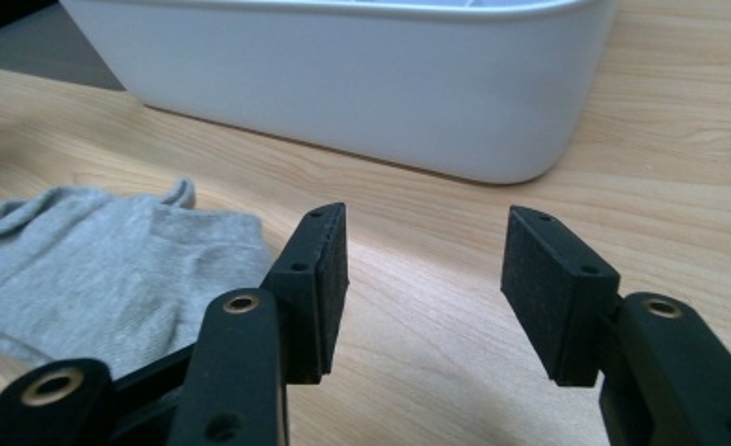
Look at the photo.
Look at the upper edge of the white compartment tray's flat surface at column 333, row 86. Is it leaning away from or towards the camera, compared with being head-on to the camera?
towards
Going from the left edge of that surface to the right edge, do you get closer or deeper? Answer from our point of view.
closer
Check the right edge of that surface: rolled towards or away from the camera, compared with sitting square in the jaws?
towards
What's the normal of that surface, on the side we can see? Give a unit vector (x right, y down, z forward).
(-0.48, 0.75, -0.44)
